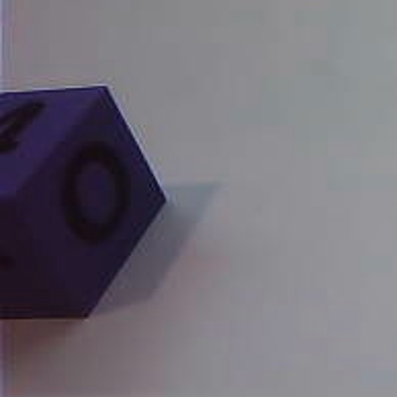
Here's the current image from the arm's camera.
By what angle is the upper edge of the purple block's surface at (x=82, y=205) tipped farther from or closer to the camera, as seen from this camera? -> 1° closer
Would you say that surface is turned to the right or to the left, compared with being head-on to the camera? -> right
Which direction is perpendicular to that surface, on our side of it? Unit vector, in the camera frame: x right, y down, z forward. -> (0.84, 0.00, -0.55)
